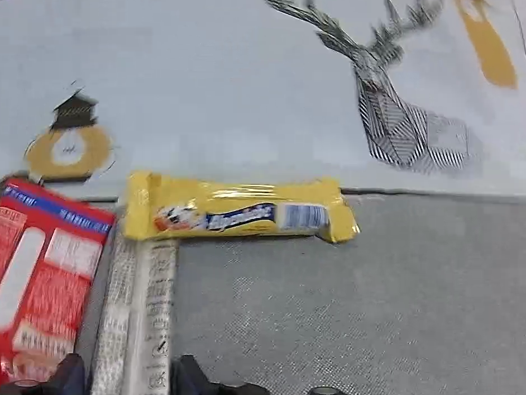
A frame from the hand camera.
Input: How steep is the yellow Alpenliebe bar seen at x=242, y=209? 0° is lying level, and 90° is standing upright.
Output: 2 degrees.
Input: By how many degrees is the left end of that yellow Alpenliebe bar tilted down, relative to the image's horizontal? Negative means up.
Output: -1
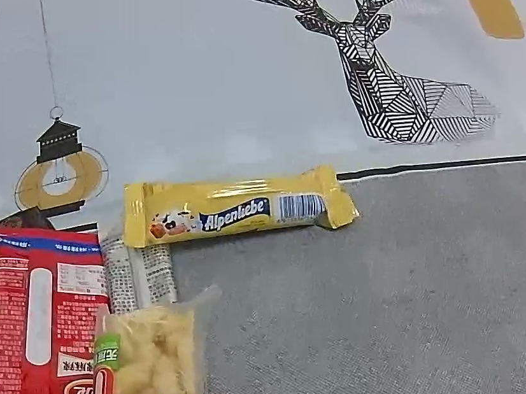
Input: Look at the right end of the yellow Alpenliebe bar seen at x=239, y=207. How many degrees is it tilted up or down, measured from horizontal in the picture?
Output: Up by 7 degrees.
